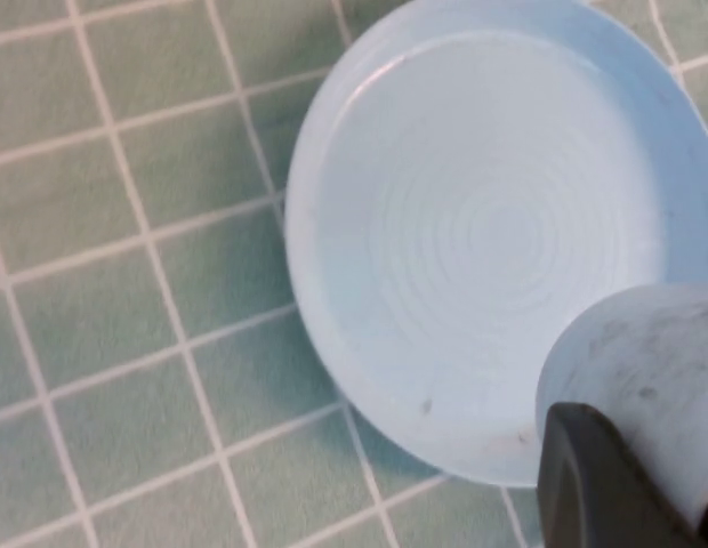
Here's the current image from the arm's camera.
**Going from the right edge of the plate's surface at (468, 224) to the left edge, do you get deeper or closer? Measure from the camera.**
closer

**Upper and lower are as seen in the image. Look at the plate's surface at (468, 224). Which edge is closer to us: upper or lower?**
lower

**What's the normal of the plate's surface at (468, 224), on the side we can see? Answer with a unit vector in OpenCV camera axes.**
x=0.28, y=-0.14, z=-0.95

